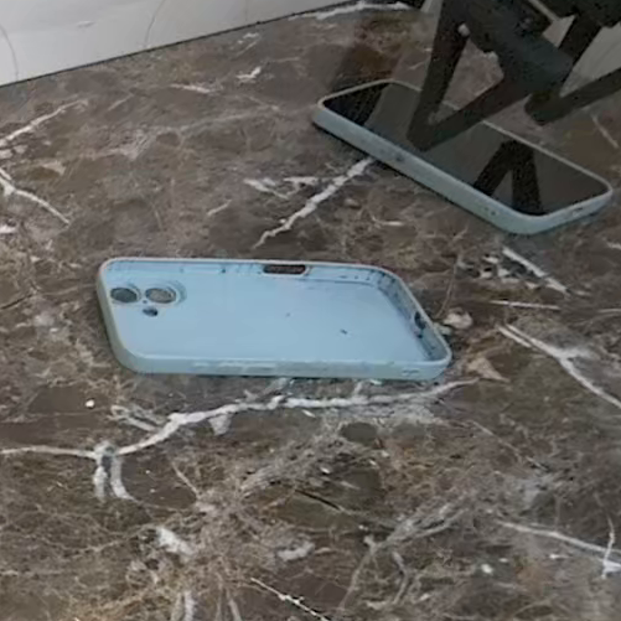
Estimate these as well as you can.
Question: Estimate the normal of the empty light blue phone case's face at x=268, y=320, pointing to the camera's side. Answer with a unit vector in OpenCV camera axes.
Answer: x=0.35, y=-0.77, z=-0.53

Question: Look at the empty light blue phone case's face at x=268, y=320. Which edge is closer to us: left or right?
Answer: Left.

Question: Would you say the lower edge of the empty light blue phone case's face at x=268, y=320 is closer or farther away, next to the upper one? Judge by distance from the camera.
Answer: Closer.

